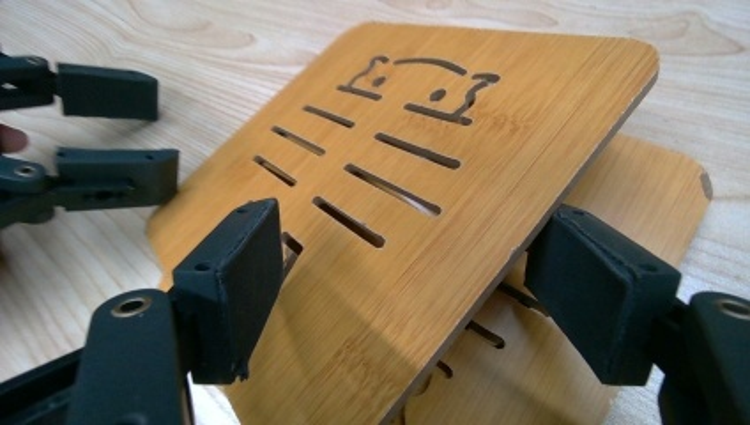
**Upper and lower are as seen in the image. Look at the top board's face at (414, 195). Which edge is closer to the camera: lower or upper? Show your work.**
Normal (right, down, forward): [-0.38, -0.54, -0.75]
Result: The lower edge.

